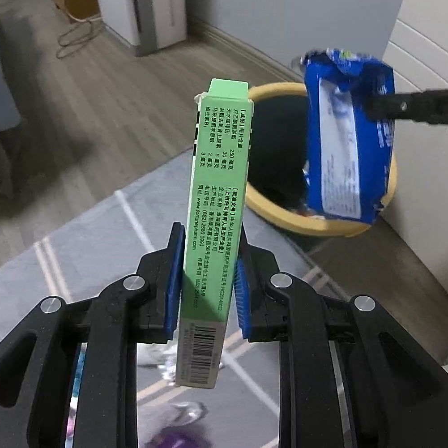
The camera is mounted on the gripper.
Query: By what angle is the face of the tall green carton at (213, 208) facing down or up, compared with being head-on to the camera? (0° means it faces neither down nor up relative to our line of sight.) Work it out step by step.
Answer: Normal (right, down, forward): x=0.01, y=0.25, z=-0.97
Result: down by 11°
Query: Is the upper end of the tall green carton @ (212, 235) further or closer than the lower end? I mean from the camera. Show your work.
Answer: Ends: upper (225, 79); lower (196, 387)
Axis, lower to upper (right, down, forward): x=0.09, y=-0.95, z=-0.28
Result: closer
